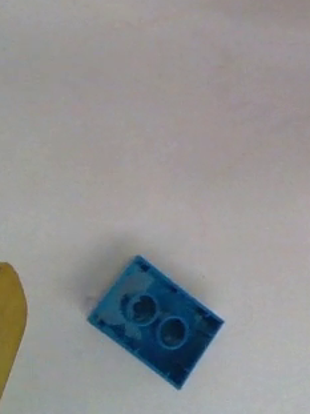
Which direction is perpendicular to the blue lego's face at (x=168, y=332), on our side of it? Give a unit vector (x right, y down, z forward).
x=0.15, y=-0.15, z=-0.98

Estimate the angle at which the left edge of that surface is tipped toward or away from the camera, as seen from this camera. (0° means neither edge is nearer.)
Toward by 10 degrees.

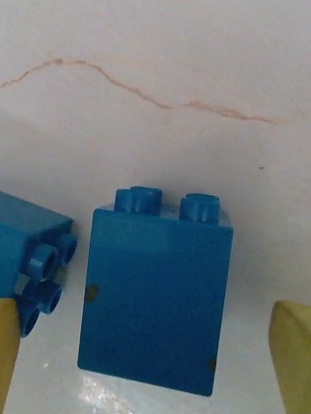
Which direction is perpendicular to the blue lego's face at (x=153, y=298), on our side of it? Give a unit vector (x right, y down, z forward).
x=-0.15, y=0.08, z=-0.99

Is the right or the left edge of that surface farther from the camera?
Left.

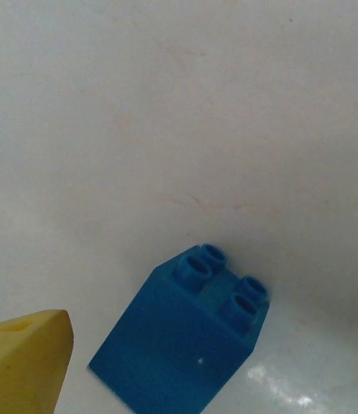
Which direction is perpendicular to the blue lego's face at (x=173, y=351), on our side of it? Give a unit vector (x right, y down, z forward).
x=-0.37, y=0.08, z=-0.92

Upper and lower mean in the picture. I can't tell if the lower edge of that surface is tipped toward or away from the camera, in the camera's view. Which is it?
Away.

